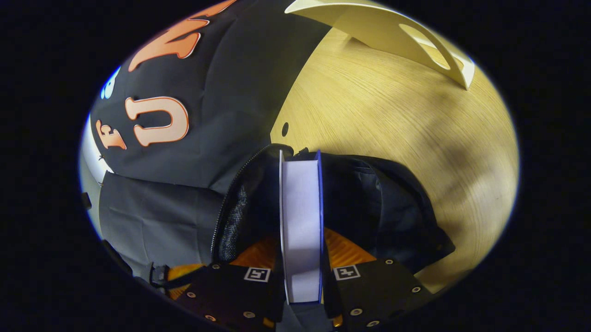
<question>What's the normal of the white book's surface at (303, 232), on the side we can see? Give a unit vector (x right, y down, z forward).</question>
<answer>[-0.02, -0.31, -0.95]</answer>
